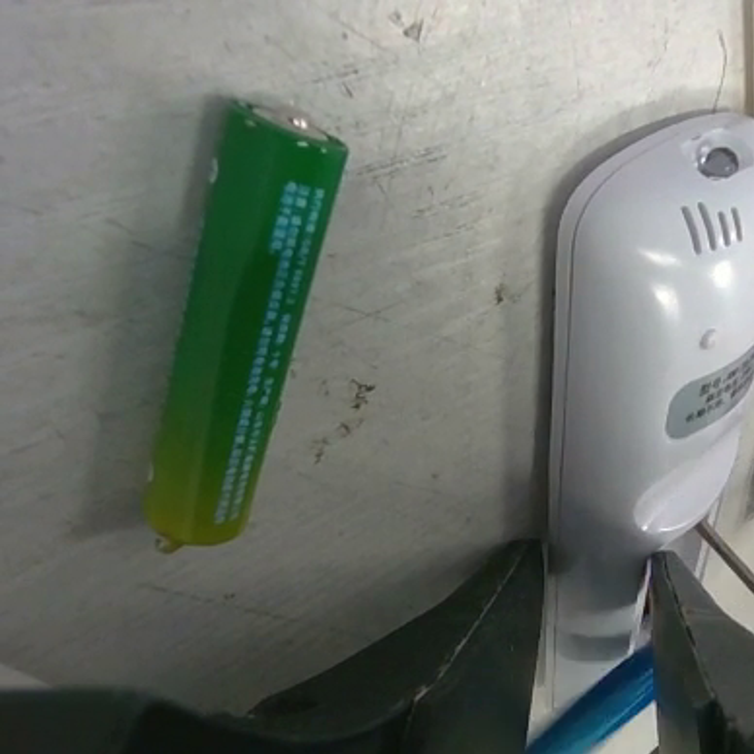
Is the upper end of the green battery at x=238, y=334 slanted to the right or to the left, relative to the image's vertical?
To the right.
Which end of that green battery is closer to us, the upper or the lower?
The upper end.
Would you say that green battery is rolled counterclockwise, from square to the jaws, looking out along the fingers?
No.
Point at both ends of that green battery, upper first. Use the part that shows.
x=296, y=111 and x=183, y=551
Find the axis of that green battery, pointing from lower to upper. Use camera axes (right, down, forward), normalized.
(0.30, -0.88, -0.36)
